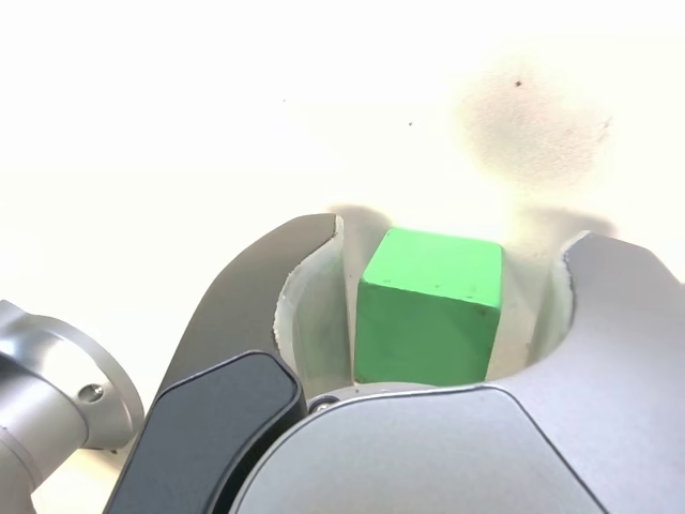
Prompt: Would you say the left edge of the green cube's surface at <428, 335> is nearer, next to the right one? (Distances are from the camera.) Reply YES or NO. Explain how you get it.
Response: Normal (right, down, forward): (-0.32, 0.44, -0.84)
Result: NO

